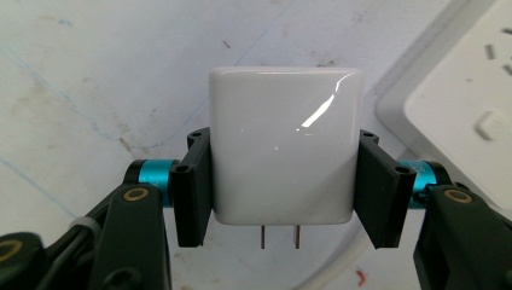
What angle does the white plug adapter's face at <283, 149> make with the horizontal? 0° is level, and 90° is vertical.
7 degrees
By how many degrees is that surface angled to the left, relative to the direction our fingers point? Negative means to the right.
0
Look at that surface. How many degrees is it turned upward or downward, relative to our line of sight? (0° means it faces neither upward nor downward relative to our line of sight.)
down by 12 degrees
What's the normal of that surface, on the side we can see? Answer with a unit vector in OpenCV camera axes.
x=0.01, y=0.20, z=-0.98
